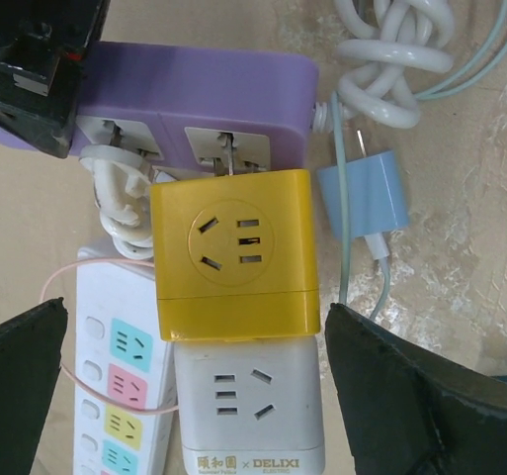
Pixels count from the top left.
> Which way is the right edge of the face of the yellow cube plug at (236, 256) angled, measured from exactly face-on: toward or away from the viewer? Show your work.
Normal (right, down, forward): [-0.13, 0.02, -0.99]
Result: toward
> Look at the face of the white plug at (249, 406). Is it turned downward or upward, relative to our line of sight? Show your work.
Normal (right, down, forward): [-0.08, 0.10, -0.99]
Result: down
